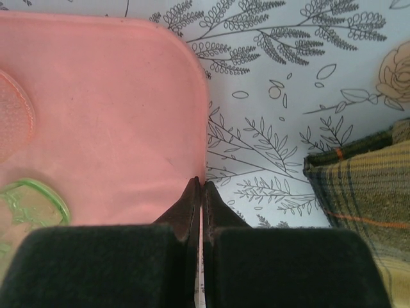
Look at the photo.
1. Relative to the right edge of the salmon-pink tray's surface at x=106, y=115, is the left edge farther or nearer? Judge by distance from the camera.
Farther.
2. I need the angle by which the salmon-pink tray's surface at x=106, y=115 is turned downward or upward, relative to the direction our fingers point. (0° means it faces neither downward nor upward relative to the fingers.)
22° up.
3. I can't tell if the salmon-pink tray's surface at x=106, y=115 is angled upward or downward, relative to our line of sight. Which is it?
Down.
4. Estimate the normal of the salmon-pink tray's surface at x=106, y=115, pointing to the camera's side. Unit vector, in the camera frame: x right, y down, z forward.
(-0.20, 0.46, -0.87)
